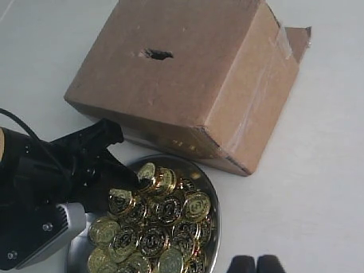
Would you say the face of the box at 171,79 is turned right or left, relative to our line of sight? left
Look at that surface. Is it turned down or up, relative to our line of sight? up
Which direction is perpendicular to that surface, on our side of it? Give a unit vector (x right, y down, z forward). (-0.54, -0.46, -0.70)
